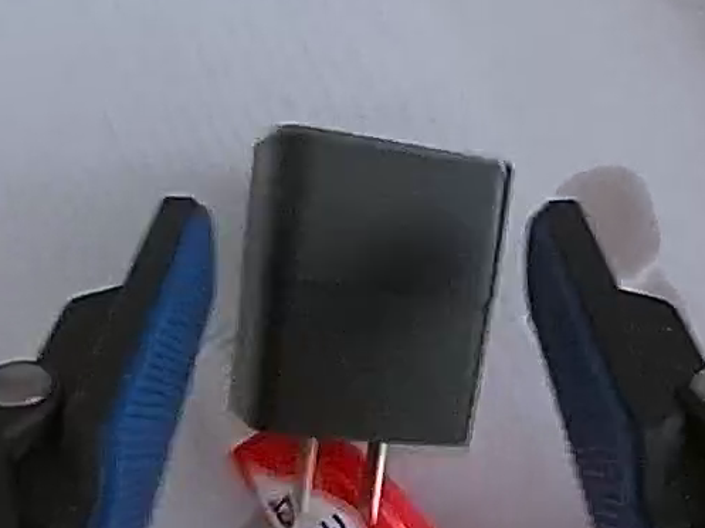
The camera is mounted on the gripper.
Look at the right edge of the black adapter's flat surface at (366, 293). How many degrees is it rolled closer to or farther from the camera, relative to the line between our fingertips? 7 deg farther from the camera
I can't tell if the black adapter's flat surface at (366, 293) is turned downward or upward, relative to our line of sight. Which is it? Downward
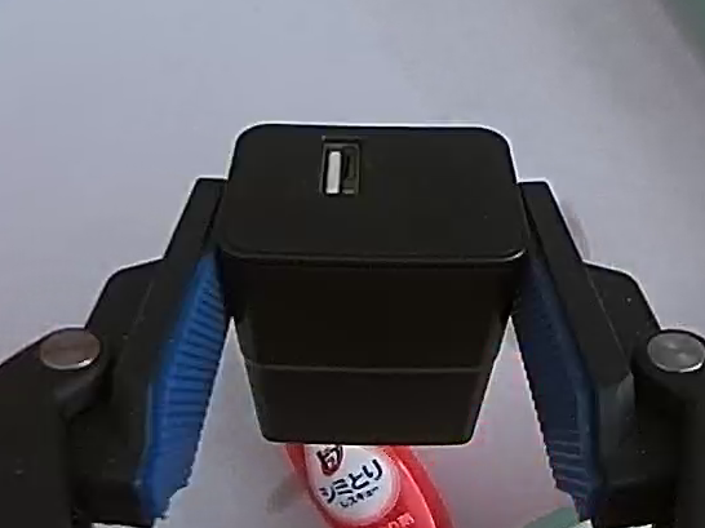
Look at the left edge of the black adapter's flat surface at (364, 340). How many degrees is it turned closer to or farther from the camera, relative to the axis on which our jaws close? 3 deg farther from the camera
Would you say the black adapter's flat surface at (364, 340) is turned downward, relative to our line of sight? Yes
